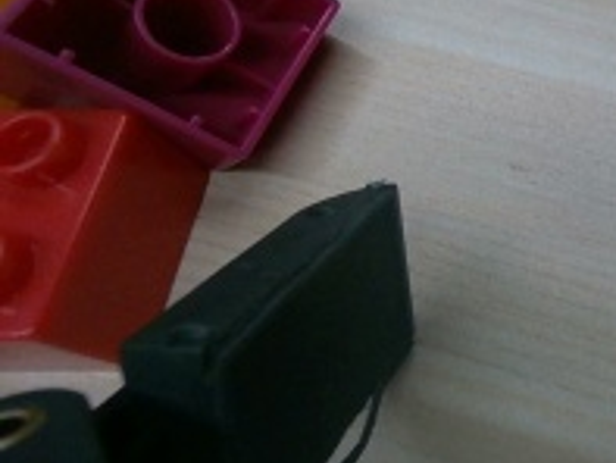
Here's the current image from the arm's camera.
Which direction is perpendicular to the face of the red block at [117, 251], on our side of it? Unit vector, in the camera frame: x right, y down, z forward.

(0.90, 0.02, -0.44)

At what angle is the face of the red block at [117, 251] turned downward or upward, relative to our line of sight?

Down by 3°

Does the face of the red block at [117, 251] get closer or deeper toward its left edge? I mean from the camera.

Closer

